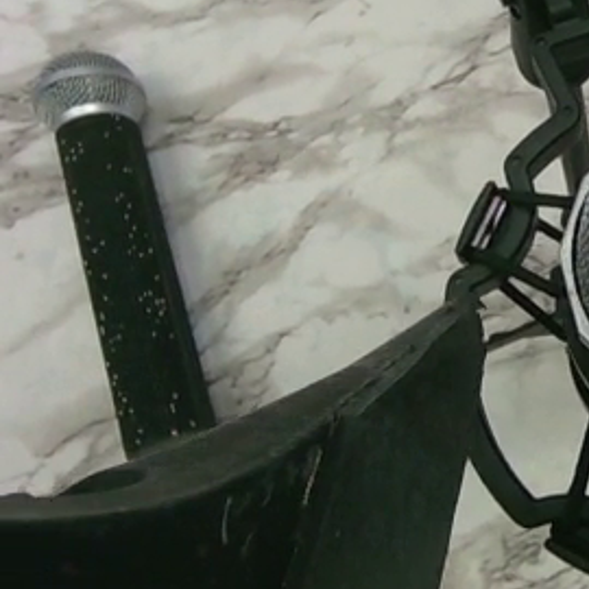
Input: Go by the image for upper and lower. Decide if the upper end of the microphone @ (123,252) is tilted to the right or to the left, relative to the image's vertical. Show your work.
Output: Ends: upper (70,53); lower (174,443)
Result: To the left.
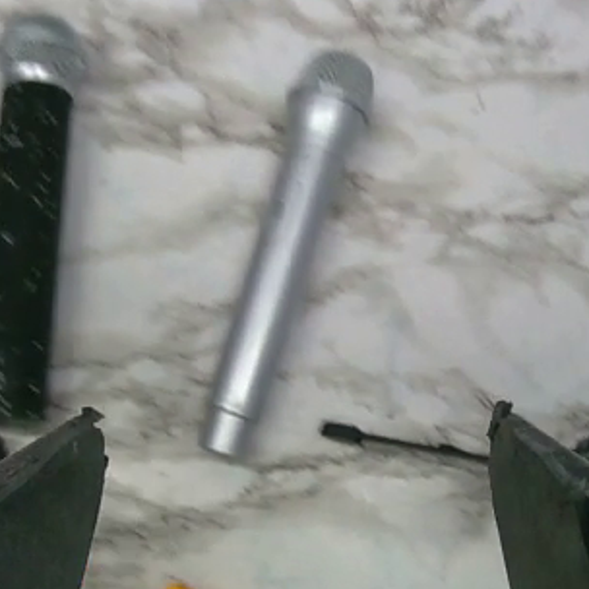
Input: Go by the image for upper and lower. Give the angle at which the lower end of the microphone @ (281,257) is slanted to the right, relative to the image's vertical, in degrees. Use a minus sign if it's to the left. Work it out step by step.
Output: Ends: lower (221,454); upper (344,52)
Result: -17
